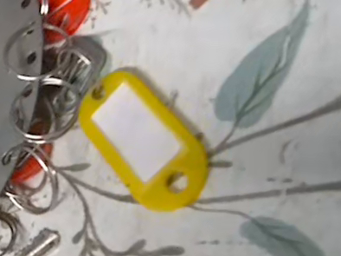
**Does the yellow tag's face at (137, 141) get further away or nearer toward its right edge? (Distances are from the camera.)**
nearer

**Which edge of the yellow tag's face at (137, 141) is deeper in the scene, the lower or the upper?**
upper

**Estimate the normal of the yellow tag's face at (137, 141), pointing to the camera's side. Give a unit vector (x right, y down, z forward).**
(-0.47, -0.26, -0.84)

